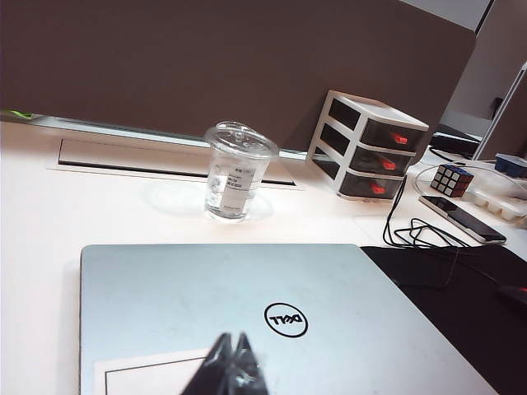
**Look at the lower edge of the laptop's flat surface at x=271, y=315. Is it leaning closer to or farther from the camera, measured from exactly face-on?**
closer to the camera

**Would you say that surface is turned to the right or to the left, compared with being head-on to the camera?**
to the right

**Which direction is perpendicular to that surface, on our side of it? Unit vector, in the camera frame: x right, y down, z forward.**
[0.27, -0.87, -0.42]

